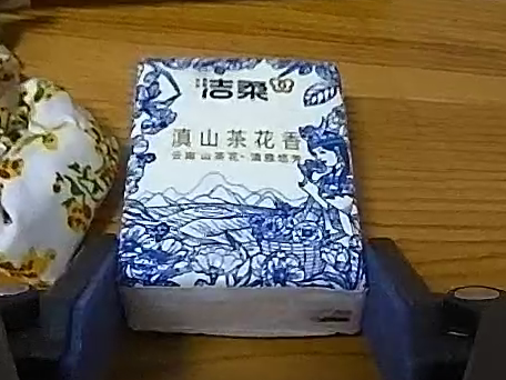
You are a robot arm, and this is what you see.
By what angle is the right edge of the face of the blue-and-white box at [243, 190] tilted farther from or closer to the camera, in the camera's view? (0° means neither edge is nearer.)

2 deg farther from the camera

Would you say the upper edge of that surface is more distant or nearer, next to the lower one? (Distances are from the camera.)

More distant

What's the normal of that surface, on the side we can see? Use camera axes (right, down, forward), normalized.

[0.04, -0.65, -0.76]

